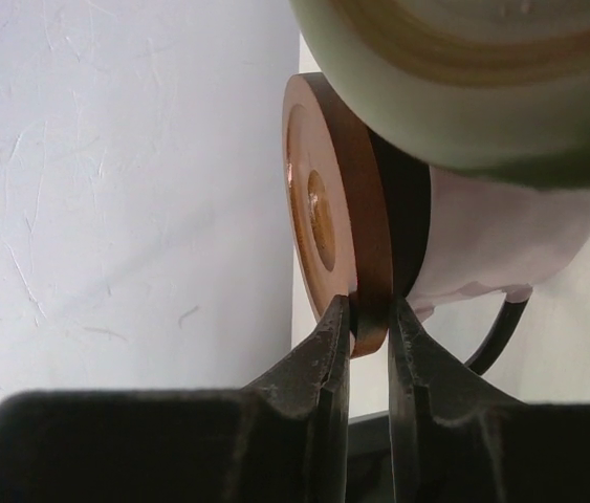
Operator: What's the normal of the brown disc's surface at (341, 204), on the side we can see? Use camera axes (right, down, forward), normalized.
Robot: (-0.97, 0.19, -0.14)
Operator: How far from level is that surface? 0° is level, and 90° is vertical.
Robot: 12°
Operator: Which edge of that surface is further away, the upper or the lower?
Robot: lower
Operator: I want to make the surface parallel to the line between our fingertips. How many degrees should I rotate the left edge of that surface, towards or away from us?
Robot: turn it 69° towards us
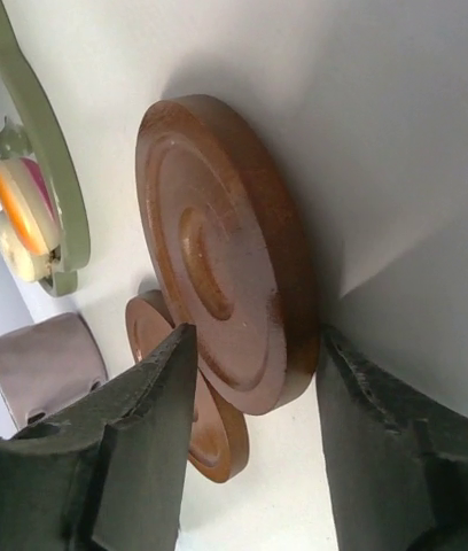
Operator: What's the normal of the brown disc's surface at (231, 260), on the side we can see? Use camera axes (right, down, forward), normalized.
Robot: (-0.84, 0.32, -0.43)
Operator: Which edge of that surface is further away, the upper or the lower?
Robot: lower
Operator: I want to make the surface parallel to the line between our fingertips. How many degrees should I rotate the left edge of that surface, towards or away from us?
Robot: turn it 55° towards us
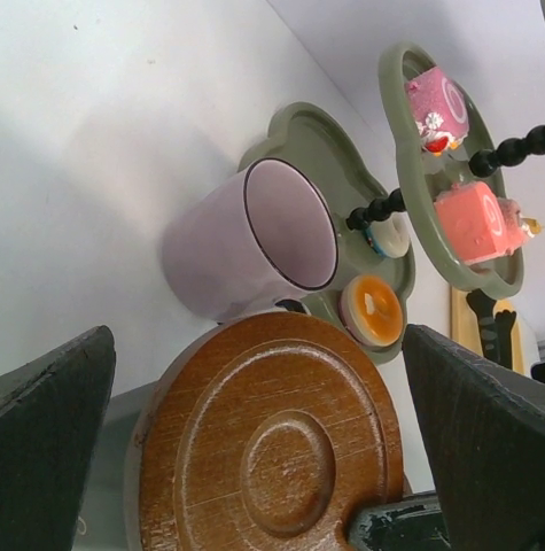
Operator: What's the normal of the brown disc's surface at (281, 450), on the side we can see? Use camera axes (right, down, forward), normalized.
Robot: (0.51, -0.23, -0.83)
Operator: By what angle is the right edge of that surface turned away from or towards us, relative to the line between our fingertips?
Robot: 30° away
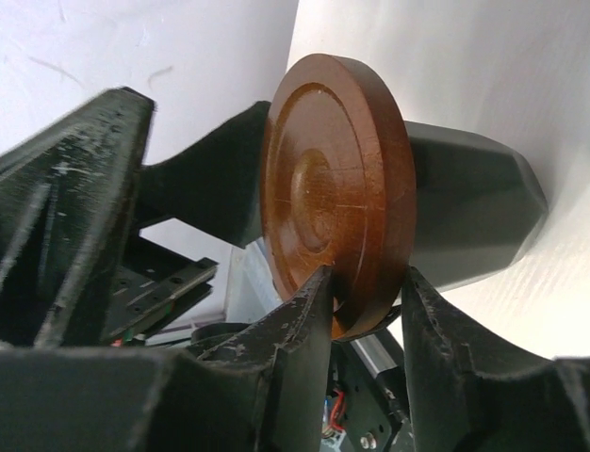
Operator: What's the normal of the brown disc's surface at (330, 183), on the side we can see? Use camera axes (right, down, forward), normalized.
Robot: (-0.91, 0.08, -0.40)
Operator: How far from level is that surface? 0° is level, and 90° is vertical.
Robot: 2°
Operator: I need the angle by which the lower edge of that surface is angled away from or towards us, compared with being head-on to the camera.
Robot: 3° away
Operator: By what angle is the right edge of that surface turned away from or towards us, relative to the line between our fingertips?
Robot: 56° towards
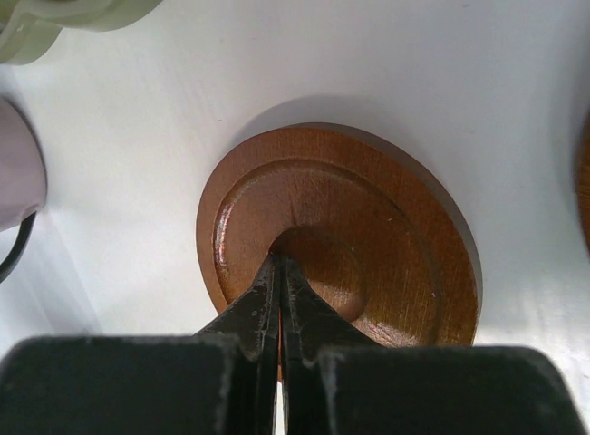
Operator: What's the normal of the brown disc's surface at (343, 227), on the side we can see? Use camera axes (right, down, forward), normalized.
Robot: (-0.52, 0.27, -0.81)
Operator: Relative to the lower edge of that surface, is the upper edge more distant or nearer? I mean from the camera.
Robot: nearer
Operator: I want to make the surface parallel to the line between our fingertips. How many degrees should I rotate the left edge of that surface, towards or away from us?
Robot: turn it 33° towards us
